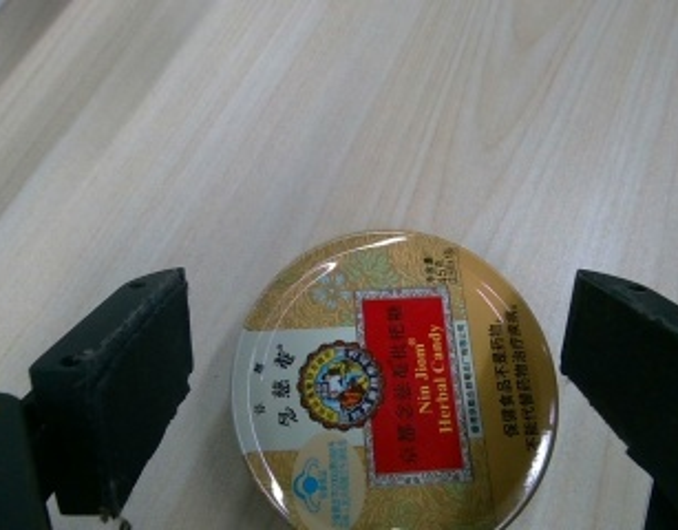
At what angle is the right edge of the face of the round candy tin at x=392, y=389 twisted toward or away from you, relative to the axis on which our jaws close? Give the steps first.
Normal (right, down, forward): x=0.04, y=-0.32, z=-0.95
Line between the fingertips: x=1.00, y=0.00, z=0.01
Result: away from me by 2 degrees
